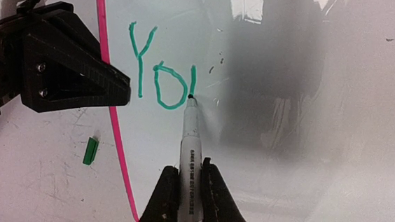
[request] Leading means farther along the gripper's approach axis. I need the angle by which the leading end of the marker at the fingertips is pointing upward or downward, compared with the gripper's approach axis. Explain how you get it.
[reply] Ends: upper <190, 94>; lower <190, 221>
Axis, lower to upper (right, down, forward): [-0.02, -0.61, 0.79]
Fingers: [-0.03, -0.64, 0.77]
Result: Down by 3 degrees.
